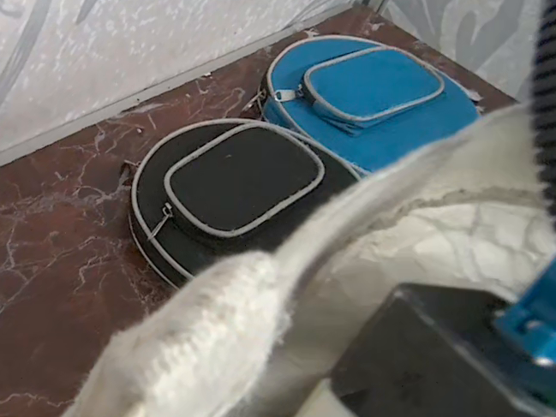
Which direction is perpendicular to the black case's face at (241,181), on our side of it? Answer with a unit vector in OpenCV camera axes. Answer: x=0.36, y=-0.61, z=-0.70
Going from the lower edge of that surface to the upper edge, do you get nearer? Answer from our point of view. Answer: no
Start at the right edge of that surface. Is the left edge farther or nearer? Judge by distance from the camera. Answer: nearer
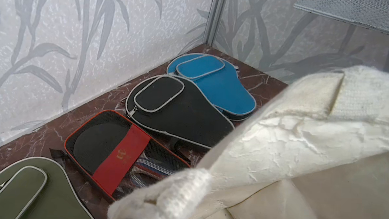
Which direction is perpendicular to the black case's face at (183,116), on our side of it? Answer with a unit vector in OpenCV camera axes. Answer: x=0.15, y=-0.64, z=-0.75
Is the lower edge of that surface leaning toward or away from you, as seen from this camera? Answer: toward
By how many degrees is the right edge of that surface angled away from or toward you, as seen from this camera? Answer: away by 9 deg
